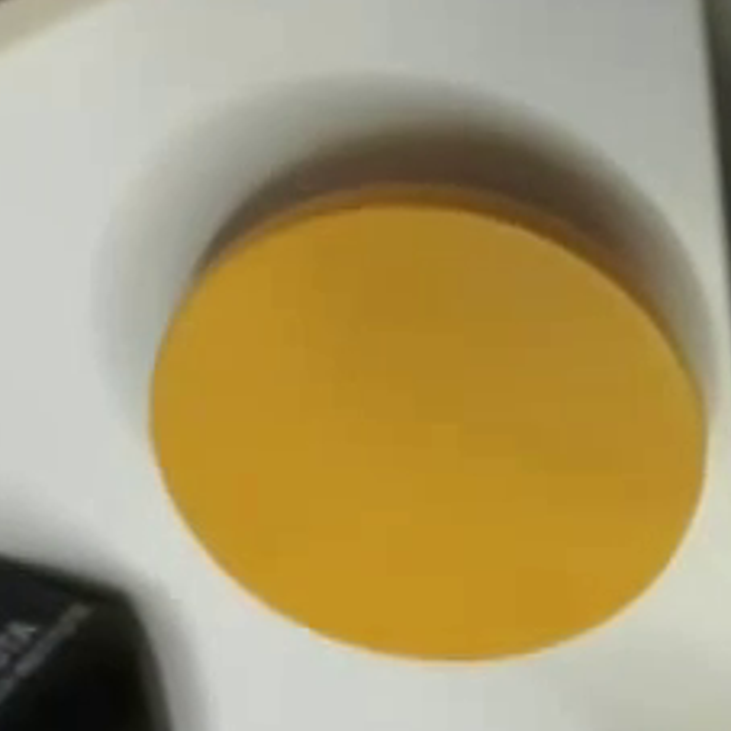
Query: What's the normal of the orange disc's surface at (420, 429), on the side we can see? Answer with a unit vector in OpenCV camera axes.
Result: (-0.13, 0.51, -0.85)
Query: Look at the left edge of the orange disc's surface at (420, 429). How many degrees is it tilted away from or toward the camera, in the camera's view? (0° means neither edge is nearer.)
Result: 8 deg away.
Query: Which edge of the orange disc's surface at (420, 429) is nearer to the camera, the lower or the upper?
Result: Upper.
